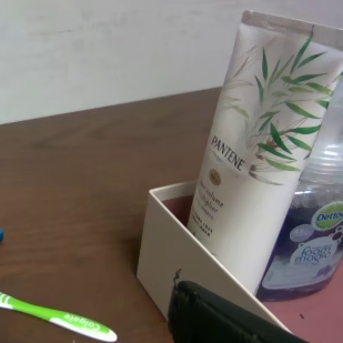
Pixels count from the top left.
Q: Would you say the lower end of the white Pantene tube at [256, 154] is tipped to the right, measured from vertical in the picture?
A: No.
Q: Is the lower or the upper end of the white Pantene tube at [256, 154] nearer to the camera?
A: Upper.
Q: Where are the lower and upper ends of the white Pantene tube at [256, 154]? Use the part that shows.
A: [218, 280] and [301, 9]
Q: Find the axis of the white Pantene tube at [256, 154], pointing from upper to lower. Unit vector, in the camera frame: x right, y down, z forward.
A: [-0.18, 0.93, 0.33]
